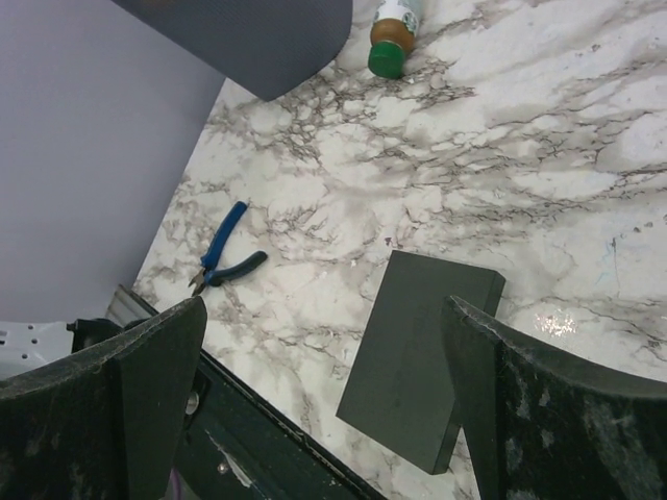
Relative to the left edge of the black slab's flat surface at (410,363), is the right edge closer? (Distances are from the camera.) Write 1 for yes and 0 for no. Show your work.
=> Normal (right, down, forward): (-0.63, -0.30, -0.72)
Result: 1
